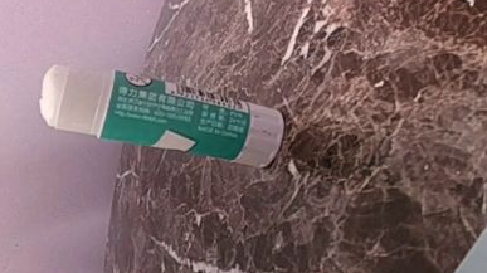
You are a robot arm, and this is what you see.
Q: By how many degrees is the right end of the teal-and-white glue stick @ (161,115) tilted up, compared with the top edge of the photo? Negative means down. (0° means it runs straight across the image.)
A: -11
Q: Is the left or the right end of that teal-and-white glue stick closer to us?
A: Left
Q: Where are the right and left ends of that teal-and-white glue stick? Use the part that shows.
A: (281,142) and (40,95)
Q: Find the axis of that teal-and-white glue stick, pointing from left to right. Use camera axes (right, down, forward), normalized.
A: [0.90, 0.22, 0.37]
